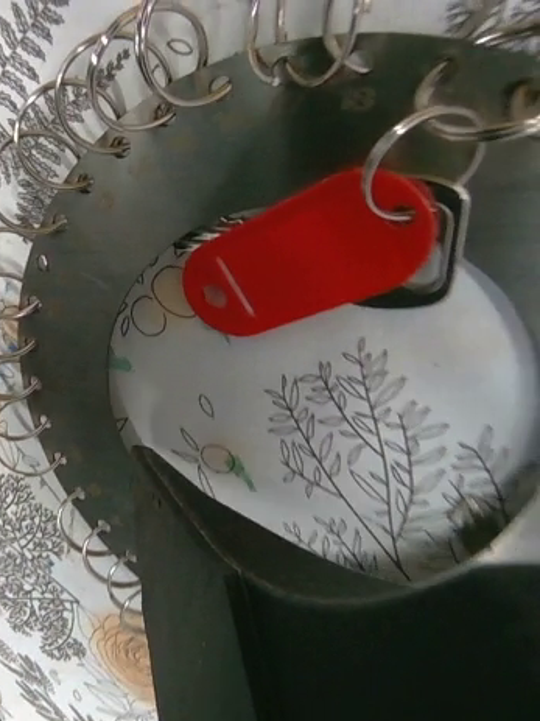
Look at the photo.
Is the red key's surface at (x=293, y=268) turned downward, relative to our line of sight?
Yep.

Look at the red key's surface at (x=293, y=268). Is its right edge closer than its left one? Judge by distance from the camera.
Yep.

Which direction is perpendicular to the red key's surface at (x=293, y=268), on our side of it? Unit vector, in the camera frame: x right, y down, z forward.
x=-0.37, y=0.49, z=-0.79

